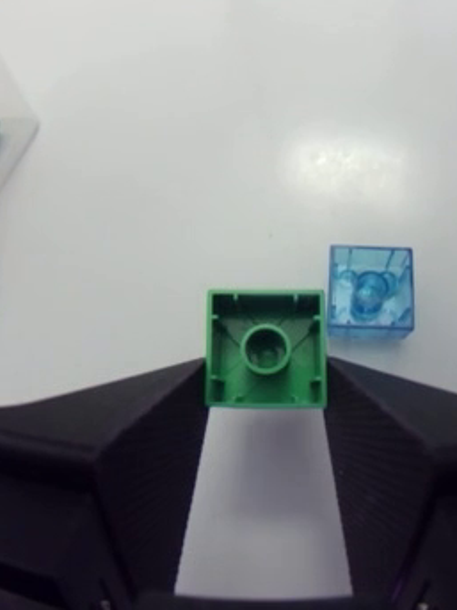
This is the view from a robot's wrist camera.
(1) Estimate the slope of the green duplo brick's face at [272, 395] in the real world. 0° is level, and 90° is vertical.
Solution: 8°
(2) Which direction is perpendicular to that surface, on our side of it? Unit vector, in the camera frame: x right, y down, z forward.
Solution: [-0.10, -0.29, -0.95]
